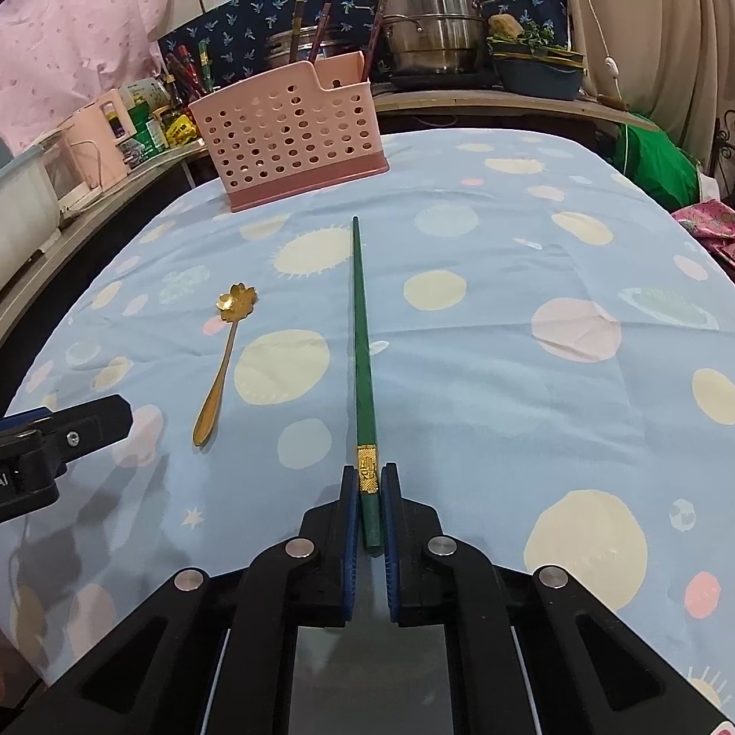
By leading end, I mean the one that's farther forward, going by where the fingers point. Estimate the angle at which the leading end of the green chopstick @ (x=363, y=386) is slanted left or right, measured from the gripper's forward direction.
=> left by 4°
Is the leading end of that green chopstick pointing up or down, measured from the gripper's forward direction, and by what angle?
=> up by 36°
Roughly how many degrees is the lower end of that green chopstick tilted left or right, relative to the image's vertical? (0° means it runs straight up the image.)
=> right by 3°
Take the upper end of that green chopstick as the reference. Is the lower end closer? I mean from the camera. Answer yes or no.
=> yes
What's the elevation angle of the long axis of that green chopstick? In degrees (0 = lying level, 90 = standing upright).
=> 2°
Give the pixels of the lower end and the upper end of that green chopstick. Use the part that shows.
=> (x=373, y=556) and (x=355, y=216)
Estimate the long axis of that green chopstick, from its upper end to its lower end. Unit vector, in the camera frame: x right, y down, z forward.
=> (0.05, 0.73, -0.68)
